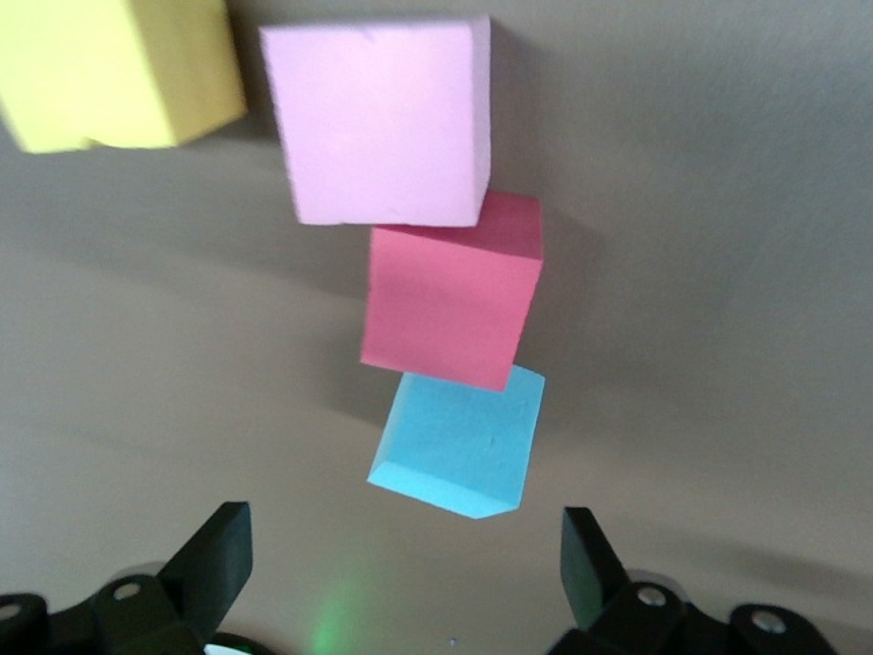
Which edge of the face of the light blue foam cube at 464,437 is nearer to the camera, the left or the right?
Left

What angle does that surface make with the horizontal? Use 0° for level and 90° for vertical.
61 degrees

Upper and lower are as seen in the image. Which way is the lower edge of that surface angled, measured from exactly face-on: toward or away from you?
Toward

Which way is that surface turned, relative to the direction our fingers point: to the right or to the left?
Right

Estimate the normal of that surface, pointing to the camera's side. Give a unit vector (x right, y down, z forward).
x=0.18, y=-0.43, z=-0.88

